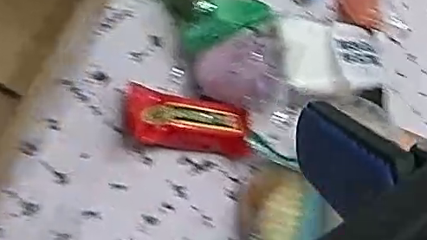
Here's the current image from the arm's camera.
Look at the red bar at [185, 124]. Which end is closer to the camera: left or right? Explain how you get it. Ends: right [252, 137]; left [119, 110]
Axis, left to right (right, down, forward): (0.91, 0.19, 0.37)
Result: Left
